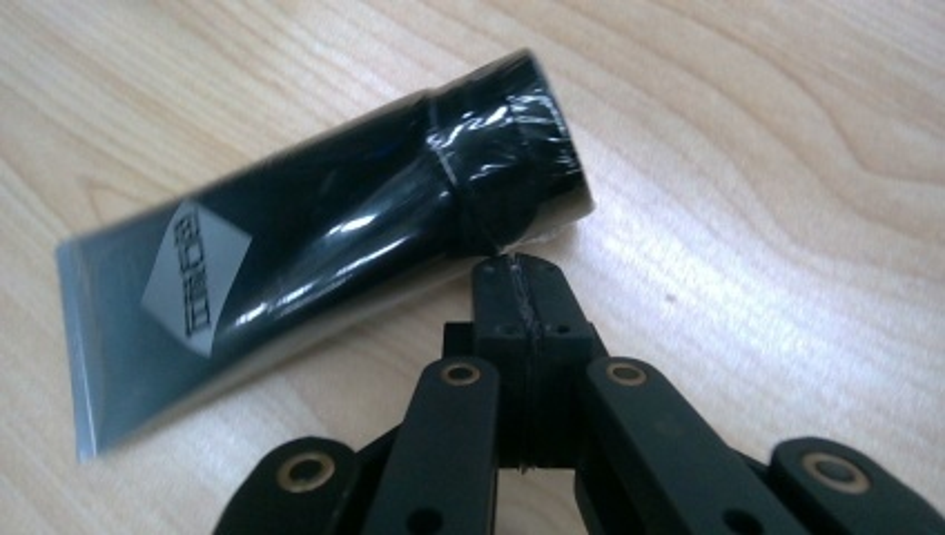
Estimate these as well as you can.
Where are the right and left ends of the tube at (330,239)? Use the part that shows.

(566,127) and (25,384)

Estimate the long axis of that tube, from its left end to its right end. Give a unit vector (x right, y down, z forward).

[0.90, -0.39, -0.17]

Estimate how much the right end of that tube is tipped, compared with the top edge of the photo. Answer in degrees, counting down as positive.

-25

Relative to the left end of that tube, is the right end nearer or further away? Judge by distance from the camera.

nearer

